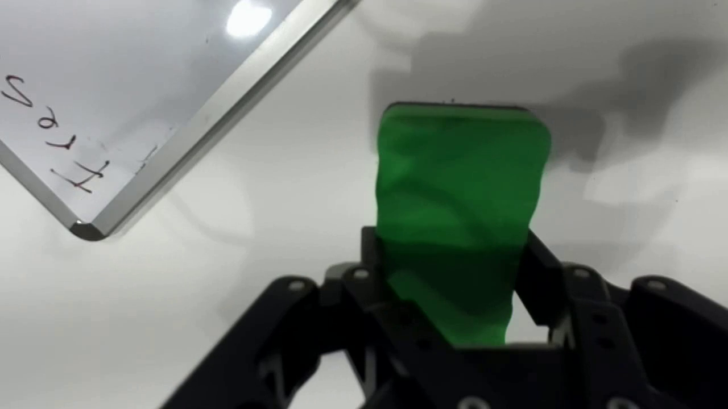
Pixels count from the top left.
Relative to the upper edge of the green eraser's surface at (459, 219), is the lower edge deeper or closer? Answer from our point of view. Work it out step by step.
Normal (right, down, forward): [-0.06, 0.32, -0.95]
Result: Deeper
